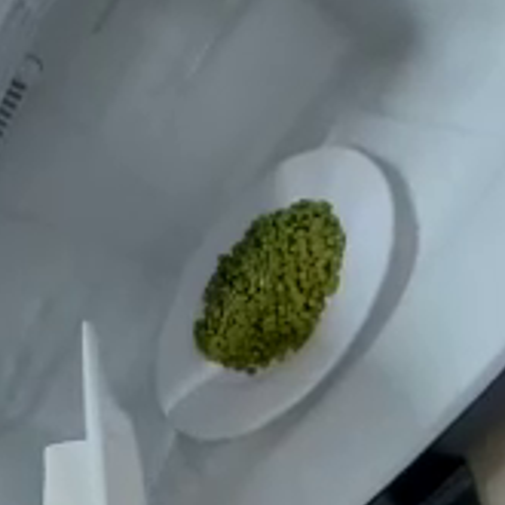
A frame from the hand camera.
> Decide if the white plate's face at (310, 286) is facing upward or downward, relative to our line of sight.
upward
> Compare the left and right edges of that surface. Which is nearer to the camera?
the right edge
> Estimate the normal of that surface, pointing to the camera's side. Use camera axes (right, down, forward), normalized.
(-0.70, -0.49, -0.52)
